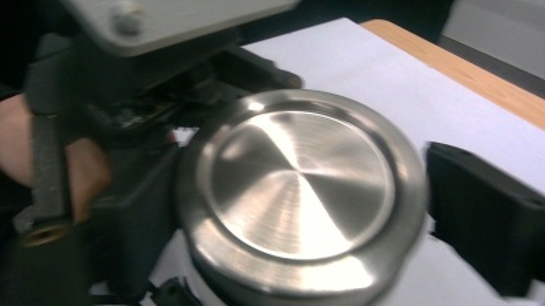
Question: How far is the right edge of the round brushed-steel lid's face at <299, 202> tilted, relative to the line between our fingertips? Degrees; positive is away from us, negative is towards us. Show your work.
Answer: Normal (right, down, forward): x=0.00, y=-0.56, z=-0.83
Line between the fingertips: x=1.00, y=0.01, z=0.00
Result: 0

